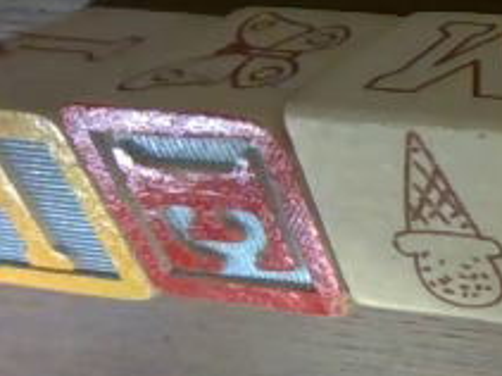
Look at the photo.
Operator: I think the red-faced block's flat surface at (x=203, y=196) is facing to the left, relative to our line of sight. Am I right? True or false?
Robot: true
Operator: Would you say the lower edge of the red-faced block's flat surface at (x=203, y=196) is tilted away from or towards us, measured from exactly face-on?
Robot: away
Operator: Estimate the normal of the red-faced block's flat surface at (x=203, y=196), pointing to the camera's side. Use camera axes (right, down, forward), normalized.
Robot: [-0.60, 0.54, -0.59]
